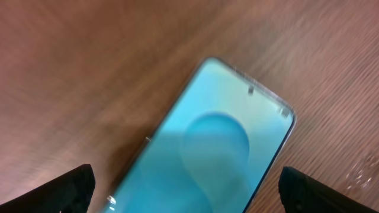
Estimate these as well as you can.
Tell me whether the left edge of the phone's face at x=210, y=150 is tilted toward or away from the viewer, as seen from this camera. Toward the viewer.
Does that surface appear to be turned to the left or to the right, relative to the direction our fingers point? To the right.
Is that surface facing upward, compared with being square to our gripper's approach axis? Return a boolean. True
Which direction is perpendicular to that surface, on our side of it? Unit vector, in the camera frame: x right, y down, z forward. (0.13, -0.10, -0.99)
